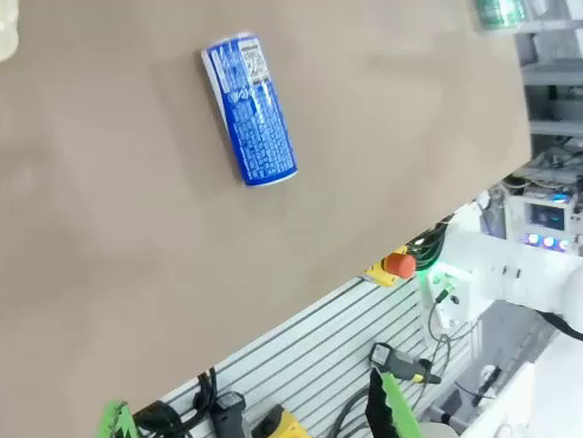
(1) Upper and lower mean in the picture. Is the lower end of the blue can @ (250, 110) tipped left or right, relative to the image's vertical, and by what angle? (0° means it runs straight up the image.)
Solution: 19° right
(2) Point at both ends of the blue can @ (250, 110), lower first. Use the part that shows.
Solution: (274, 183) and (225, 38)
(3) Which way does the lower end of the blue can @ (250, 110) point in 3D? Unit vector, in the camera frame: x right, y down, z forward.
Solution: x=0.27, y=0.91, z=0.32
